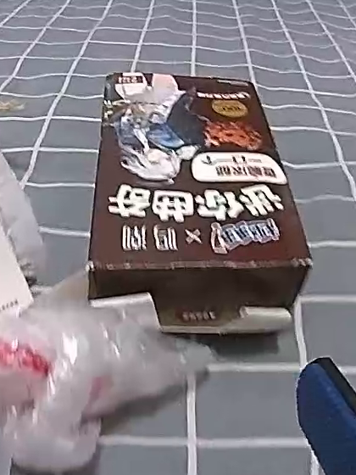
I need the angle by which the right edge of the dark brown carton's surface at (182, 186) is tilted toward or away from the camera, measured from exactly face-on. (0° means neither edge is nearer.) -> 4 deg away
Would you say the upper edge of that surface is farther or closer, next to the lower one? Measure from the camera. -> farther
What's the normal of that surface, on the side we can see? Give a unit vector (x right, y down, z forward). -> (0.05, -0.68, -0.73)
